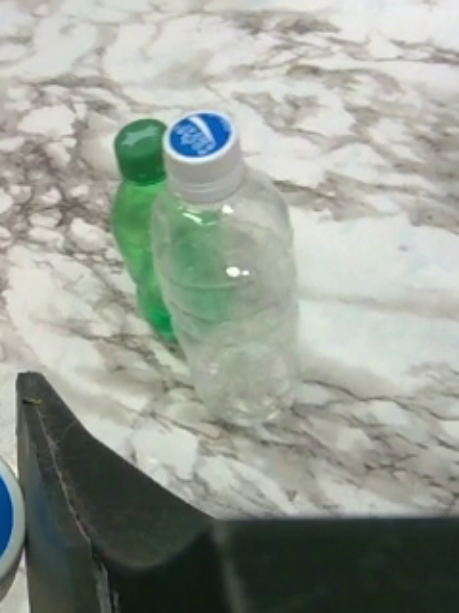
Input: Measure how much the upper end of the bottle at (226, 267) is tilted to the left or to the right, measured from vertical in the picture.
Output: 11° left.
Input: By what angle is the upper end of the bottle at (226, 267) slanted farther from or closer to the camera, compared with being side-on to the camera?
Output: 48° closer.
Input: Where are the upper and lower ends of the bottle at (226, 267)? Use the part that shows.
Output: (195, 113) and (256, 424)
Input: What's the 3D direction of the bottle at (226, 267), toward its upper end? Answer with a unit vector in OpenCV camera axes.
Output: x=-0.13, y=-0.65, z=-0.75
